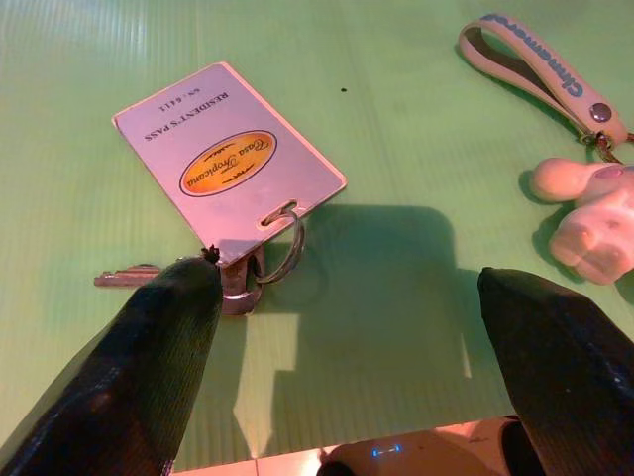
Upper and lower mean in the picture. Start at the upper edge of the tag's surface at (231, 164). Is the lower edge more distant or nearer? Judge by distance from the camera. nearer
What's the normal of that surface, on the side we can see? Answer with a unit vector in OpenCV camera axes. [-0.02, -0.44, -0.90]
